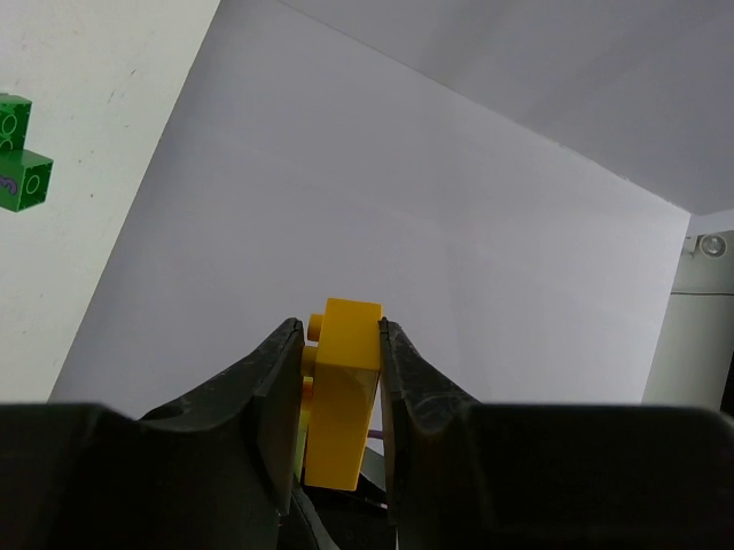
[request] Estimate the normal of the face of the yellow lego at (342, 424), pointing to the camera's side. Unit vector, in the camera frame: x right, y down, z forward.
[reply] [0.00, 0.48, -0.88]
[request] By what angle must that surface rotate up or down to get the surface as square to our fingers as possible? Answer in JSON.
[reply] {"turn": "down", "degrees": 22}
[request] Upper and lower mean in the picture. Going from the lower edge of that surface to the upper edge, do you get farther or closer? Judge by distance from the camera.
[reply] closer
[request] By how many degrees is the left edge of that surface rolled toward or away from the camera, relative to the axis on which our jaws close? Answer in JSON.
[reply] {"direction": "away", "degrees": 1}
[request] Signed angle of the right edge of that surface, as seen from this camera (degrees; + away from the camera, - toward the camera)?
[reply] -4
